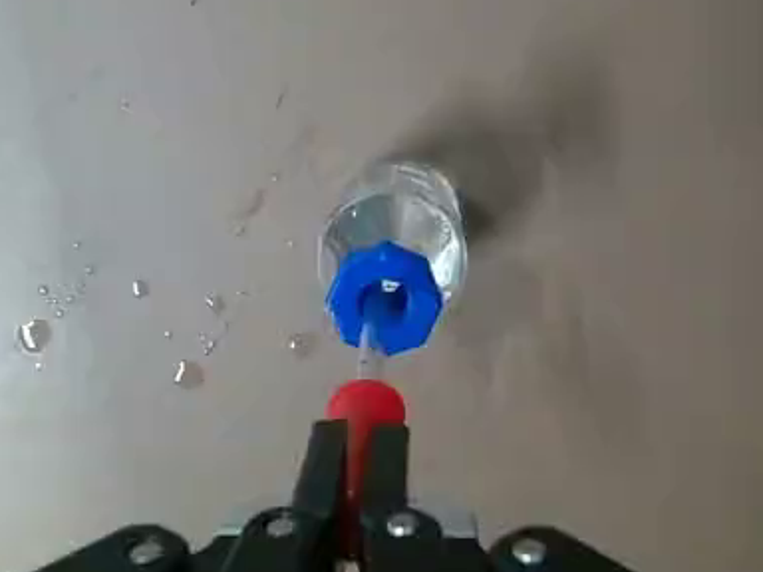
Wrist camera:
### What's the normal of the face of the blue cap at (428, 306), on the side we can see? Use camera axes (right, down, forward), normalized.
x=-0.05, y=0.25, z=-0.97

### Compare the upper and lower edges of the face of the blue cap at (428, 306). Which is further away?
lower

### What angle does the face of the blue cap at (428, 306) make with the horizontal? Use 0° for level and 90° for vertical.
6°

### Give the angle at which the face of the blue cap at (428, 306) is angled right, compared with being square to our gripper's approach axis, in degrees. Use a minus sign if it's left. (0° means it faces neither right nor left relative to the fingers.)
-1

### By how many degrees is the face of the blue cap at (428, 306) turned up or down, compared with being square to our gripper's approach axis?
1° down

